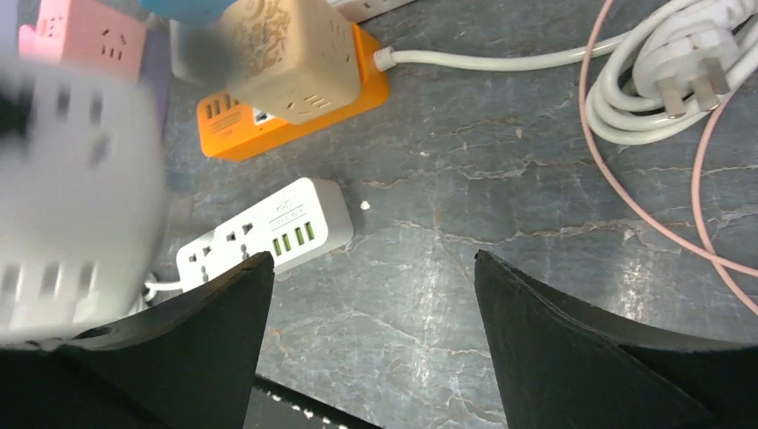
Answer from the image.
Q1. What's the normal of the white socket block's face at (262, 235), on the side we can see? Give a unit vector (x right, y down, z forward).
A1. x=-0.48, y=0.00, z=-0.88

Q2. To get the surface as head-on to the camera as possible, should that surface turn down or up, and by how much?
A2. turn it 3 deg up

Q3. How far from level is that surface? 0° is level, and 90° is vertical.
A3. 1 deg

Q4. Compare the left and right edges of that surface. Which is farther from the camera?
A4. the left edge

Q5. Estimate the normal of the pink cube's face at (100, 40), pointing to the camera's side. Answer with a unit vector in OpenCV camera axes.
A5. x=0.85, y=0.22, z=-0.49

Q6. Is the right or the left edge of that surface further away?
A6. the right edge

